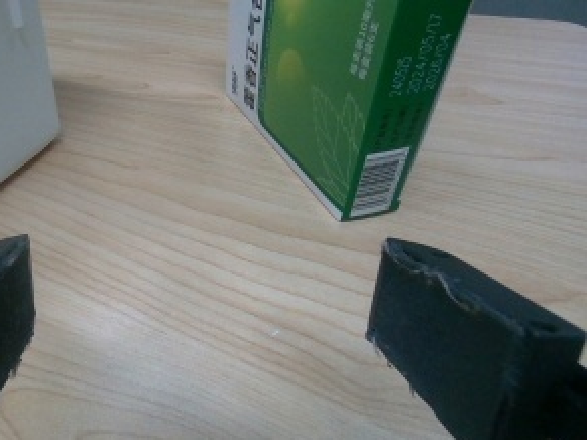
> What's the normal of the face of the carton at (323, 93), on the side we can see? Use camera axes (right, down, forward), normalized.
[-0.88, 0.20, -0.43]
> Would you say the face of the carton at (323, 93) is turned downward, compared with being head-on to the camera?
Yes
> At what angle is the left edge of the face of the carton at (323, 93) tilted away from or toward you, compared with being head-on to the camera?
58° away from me
